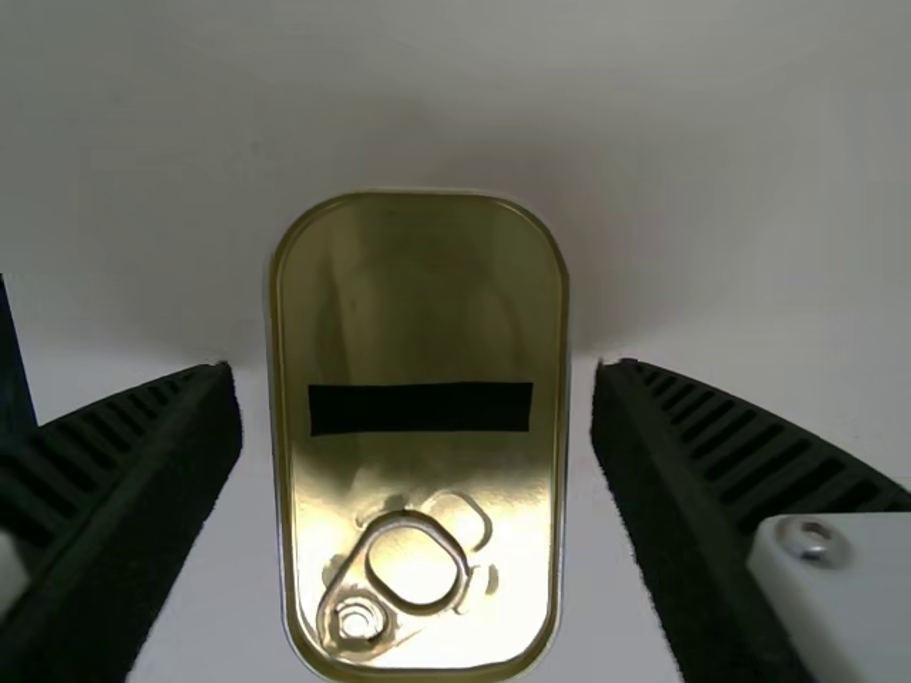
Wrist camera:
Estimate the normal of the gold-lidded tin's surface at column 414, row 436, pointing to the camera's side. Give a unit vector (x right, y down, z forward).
(0.01, 0.16, -0.99)

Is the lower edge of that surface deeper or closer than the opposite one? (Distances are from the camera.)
Deeper.

